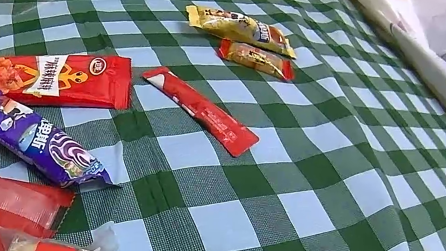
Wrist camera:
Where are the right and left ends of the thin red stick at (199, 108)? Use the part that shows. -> (250, 151) and (146, 68)
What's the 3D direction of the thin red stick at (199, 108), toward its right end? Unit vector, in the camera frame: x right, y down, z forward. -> (0.69, 0.58, -0.42)
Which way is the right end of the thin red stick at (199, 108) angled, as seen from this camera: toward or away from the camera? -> toward the camera
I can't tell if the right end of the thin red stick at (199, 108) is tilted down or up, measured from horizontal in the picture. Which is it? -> down
